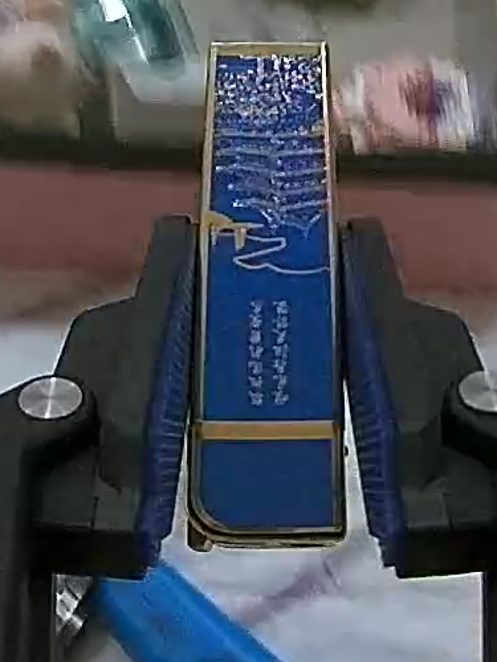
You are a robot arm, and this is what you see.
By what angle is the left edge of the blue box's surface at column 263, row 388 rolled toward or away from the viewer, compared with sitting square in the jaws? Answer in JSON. {"direction": "none", "degrees": 0}
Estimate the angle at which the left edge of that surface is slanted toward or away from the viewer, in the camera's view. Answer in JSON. {"direction": "none", "degrees": 0}
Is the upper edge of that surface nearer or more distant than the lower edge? More distant.
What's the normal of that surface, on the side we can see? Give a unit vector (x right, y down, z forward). [-0.02, -0.36, -0.93]
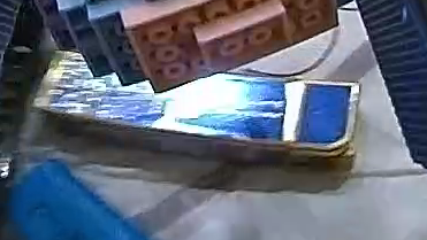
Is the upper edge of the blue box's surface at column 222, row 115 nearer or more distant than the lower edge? More distant.
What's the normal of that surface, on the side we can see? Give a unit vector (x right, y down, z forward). [-0.14, -0.36, -0.92]
